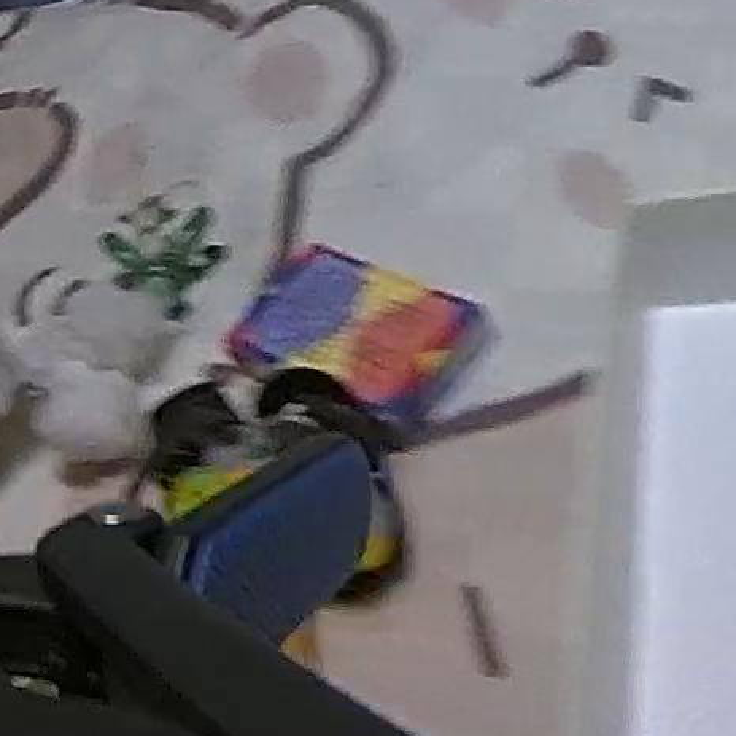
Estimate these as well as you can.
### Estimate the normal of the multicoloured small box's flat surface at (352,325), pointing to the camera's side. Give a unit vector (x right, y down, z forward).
(-0.30, -0.63, -0.72)

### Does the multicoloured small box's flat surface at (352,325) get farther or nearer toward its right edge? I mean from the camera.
nearer

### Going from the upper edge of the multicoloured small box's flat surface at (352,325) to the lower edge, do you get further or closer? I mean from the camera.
closer

